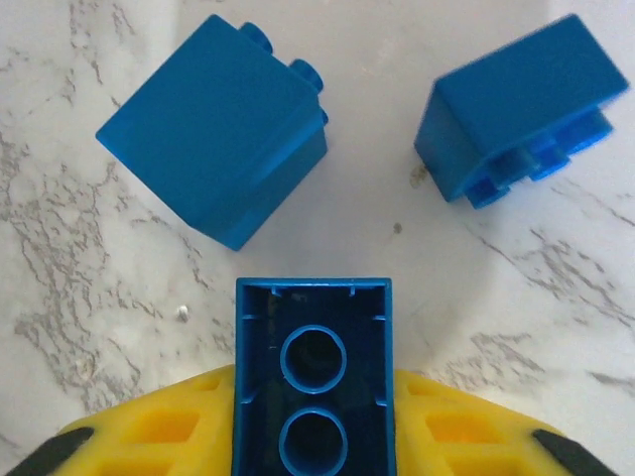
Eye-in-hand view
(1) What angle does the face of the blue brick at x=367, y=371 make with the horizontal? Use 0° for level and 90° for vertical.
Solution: 3°.
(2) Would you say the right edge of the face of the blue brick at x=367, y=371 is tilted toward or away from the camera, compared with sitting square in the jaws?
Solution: Toward the camera.
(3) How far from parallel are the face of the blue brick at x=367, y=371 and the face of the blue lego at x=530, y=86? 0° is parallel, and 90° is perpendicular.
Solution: 2°.
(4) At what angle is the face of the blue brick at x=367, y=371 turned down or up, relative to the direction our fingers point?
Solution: Up by 38°.
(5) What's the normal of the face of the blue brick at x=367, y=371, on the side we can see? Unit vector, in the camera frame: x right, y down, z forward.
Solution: x=-0.15, y=-0.22, z=-0.96
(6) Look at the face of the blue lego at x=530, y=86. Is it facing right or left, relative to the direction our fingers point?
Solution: Left.
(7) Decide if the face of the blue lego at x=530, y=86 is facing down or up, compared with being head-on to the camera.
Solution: Up.
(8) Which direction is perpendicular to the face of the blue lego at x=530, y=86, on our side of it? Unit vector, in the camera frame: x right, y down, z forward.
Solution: x=-0.11, y=-0.21, z=-0.97
